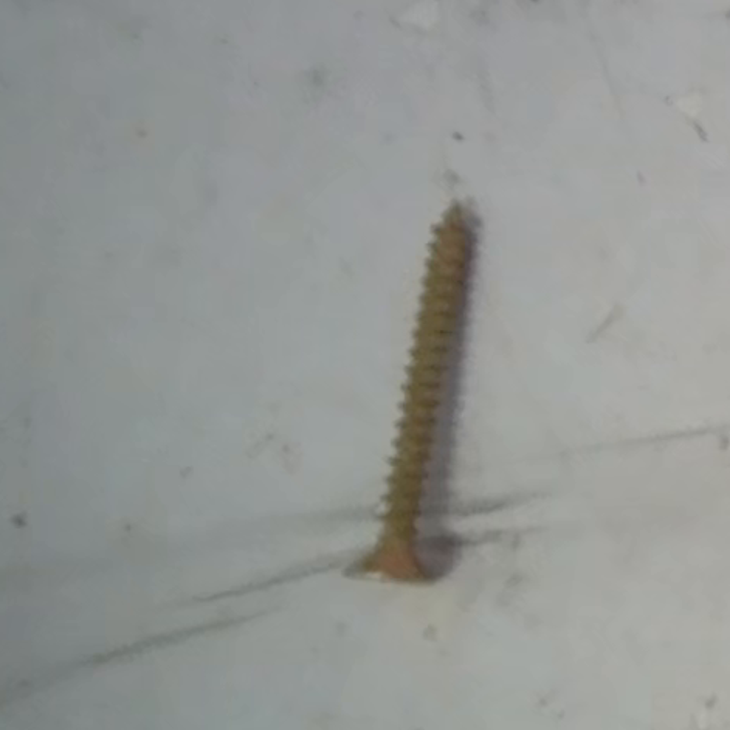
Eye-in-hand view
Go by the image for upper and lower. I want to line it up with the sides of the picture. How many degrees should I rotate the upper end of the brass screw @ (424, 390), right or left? turn it left by 11 deg
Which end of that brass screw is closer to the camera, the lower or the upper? lower
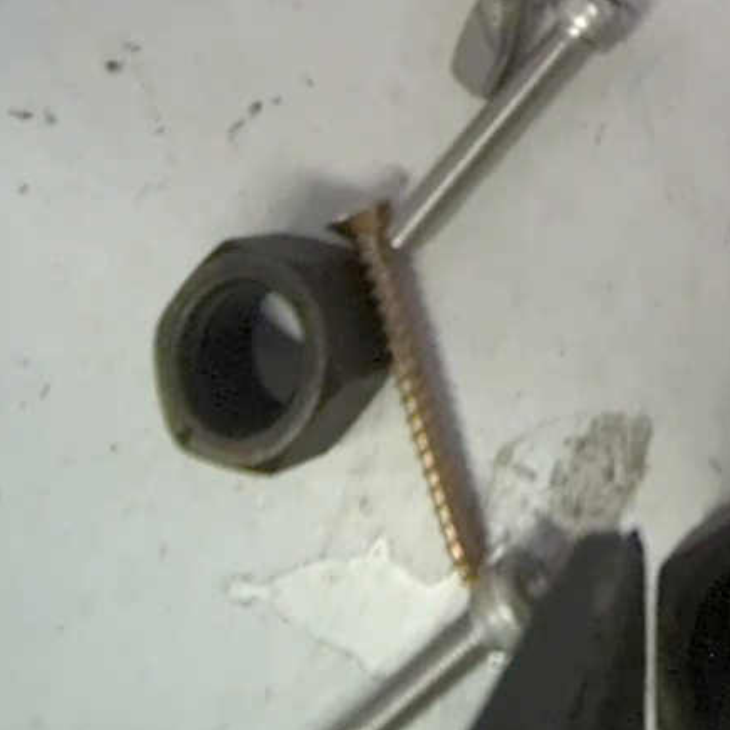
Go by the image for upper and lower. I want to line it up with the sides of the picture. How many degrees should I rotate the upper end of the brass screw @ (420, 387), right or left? turn it right by 17 deg
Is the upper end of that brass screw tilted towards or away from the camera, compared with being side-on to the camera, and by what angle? towards by 2 deg
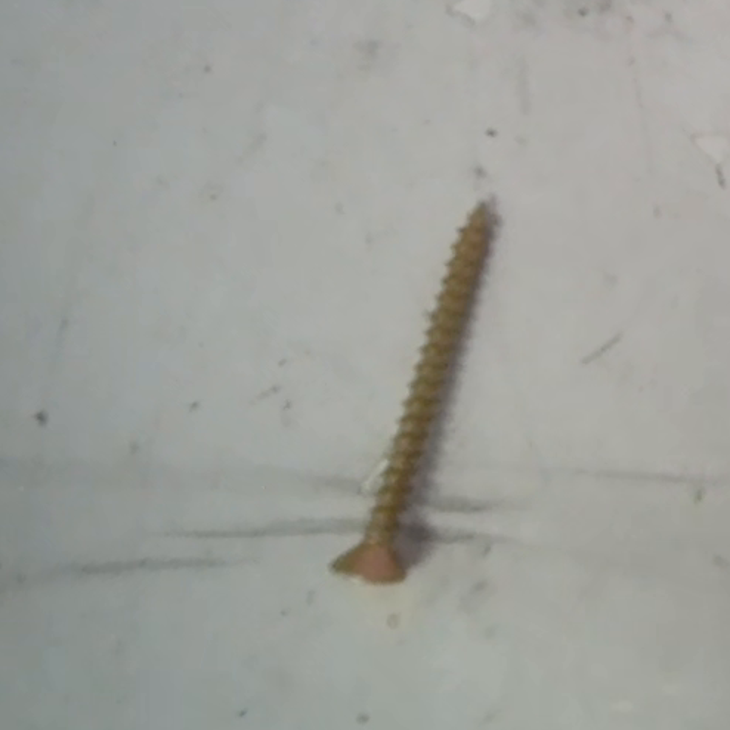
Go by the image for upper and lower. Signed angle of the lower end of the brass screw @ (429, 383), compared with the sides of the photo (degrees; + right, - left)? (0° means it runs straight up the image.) -17
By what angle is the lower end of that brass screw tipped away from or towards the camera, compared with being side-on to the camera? away by 4 deg
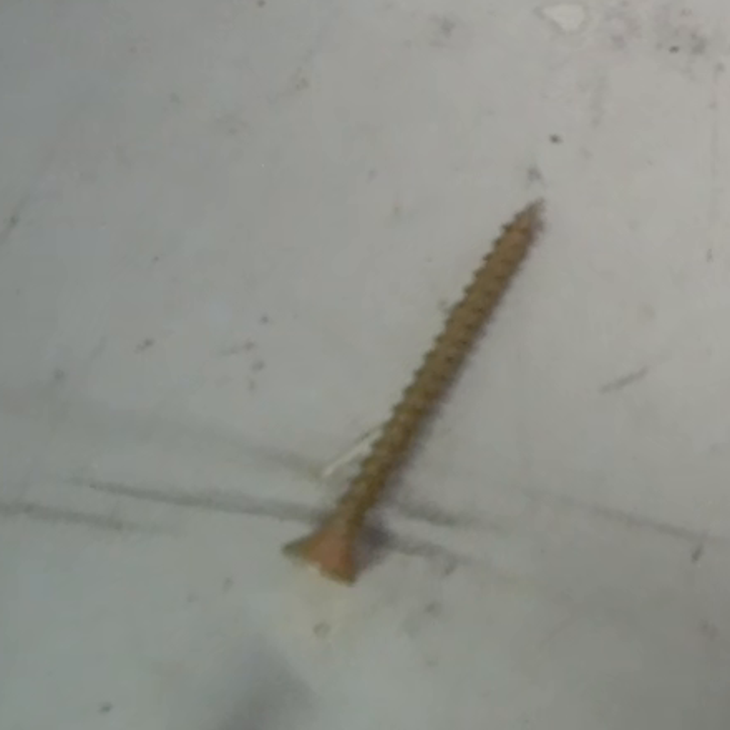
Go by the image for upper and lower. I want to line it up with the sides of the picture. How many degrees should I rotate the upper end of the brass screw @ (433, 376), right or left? turn it left by 31 deg
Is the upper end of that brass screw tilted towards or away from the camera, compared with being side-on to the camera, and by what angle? away by 5 deg
